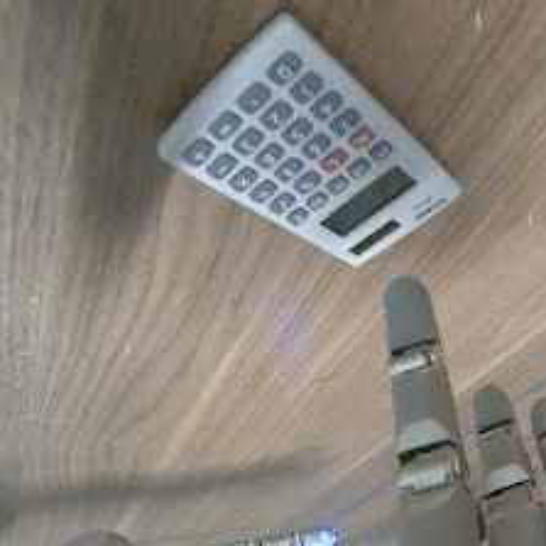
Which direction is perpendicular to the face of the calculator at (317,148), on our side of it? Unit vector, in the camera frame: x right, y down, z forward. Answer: (0.11, 0.82, -0.56)
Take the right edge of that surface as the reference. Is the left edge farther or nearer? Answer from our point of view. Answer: Nearer.
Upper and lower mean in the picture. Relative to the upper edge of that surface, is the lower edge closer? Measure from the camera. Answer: Nope.
